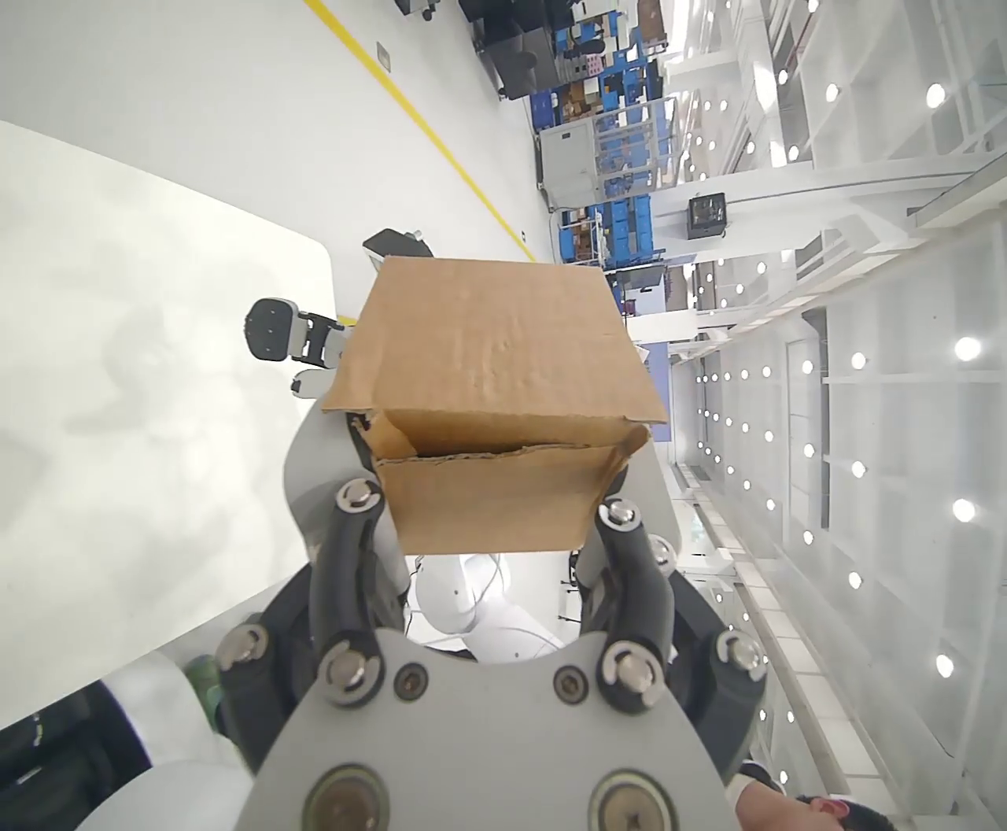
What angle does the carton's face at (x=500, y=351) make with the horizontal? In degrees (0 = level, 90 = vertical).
69°
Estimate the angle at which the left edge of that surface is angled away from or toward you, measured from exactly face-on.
toward me by 5°
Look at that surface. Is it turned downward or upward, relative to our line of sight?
upward
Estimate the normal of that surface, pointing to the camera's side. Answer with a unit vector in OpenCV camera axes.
[0.06, -0.64, -0.76]
